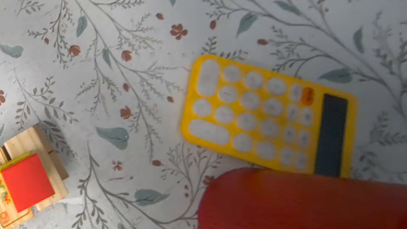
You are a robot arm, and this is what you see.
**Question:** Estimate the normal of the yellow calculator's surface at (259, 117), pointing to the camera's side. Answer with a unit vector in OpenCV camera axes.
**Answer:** [0.51, -0.14, -0.85]

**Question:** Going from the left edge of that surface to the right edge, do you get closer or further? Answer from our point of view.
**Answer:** Further.

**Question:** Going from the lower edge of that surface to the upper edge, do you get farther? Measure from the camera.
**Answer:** Yes.

